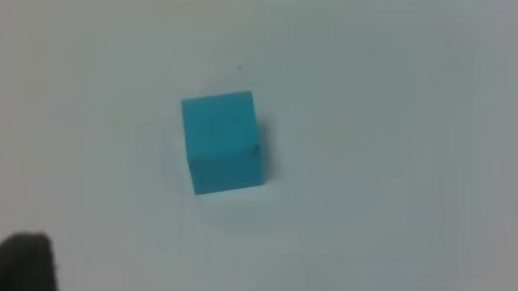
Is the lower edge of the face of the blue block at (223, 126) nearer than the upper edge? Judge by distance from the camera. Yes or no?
yes
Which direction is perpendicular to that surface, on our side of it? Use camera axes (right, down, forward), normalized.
(-0.02, -0.48, -0.87)
